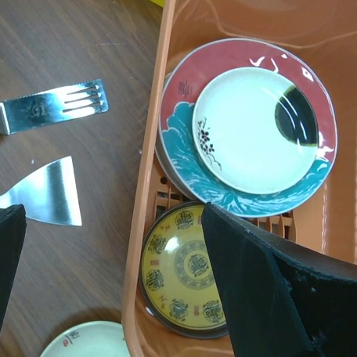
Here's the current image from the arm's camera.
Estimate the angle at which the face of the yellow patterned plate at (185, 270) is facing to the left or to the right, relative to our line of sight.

19° to the right

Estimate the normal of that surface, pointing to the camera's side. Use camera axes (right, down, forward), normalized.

(0.31, -0.11, -0.94)

